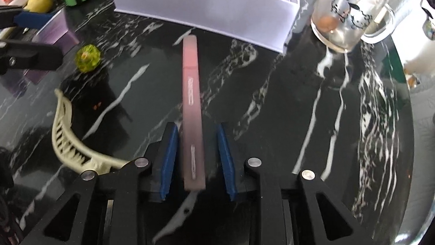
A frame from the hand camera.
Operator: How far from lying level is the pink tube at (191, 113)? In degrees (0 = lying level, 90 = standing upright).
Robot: 1 degree
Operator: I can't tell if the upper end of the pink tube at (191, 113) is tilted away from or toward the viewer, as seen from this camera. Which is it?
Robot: away
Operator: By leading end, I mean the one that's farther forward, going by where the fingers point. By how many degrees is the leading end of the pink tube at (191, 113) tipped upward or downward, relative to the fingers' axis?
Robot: up by 39 degrees
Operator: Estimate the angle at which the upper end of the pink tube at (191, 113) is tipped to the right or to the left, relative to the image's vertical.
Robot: left by 1 degree
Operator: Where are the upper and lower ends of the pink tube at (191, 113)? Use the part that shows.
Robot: (190, 34) and (194, 191)
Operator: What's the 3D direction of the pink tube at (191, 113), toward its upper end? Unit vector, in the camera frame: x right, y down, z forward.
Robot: [-0.09, -0.92, 0.37]
